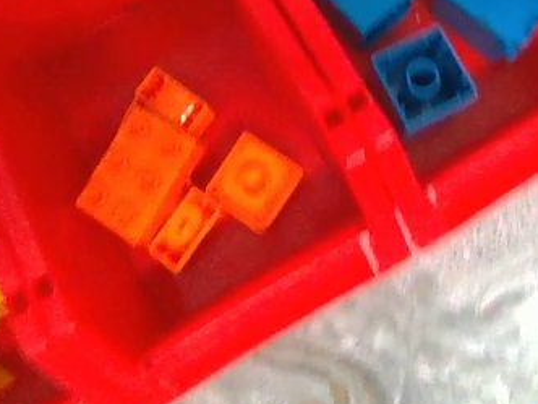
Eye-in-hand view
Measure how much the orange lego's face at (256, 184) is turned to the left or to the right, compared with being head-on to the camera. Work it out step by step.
Normal (right, down, forward): [-0.07, -0.08, -0.99]
Result: 5° to the left

